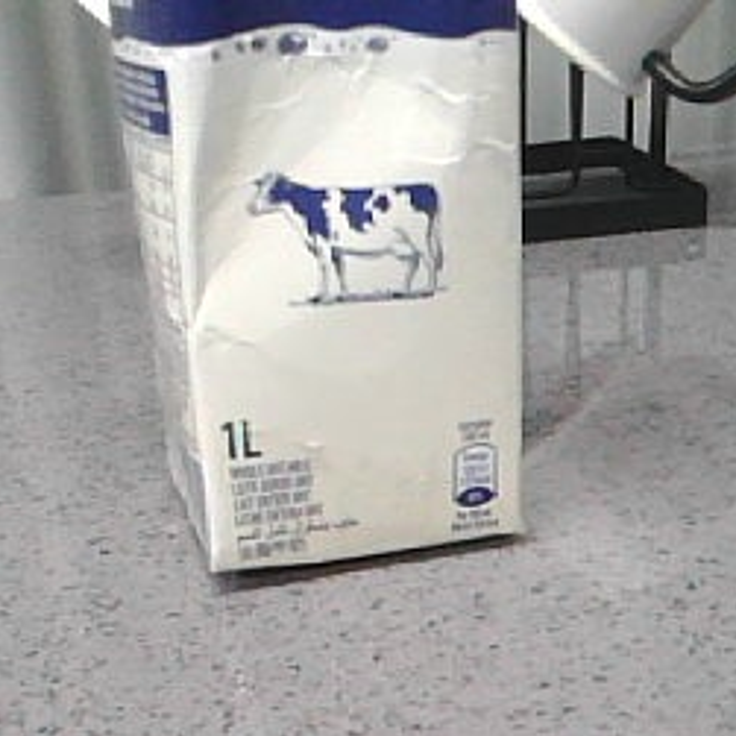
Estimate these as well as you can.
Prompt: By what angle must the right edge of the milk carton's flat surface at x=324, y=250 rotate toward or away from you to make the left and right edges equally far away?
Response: Turn it 10° toward me.

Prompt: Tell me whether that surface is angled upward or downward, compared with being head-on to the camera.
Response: Down.

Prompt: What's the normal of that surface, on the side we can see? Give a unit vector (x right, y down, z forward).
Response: x=0.20, y=0.29, z=-0.94

